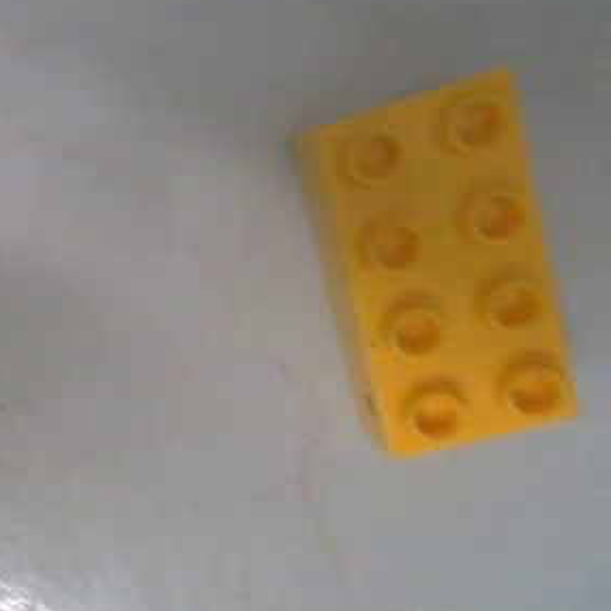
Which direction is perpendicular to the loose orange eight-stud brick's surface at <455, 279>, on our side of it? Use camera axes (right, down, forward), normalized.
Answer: (0.21, 0.12, -0.97)
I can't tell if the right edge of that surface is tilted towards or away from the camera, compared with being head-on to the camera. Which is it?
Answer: away from the camera
